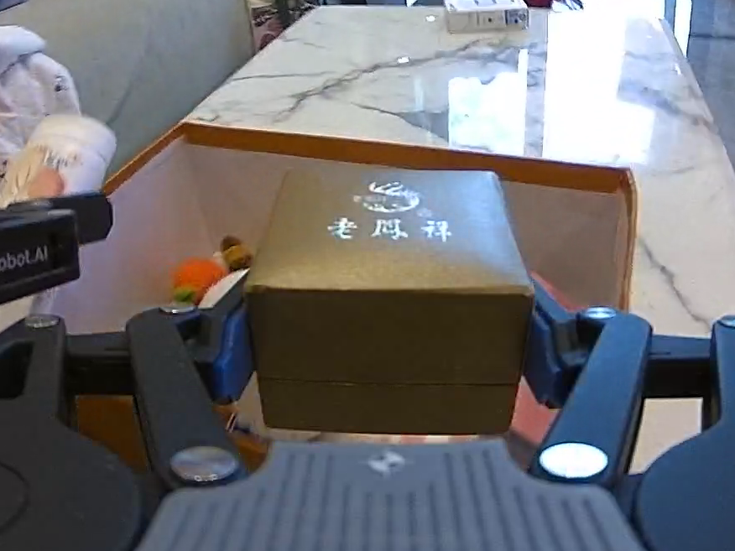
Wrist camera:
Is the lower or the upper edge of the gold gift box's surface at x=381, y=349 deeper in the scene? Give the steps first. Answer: Normal (right, down, forward): (-0.04, 0.53, -0.85)
Result: lower
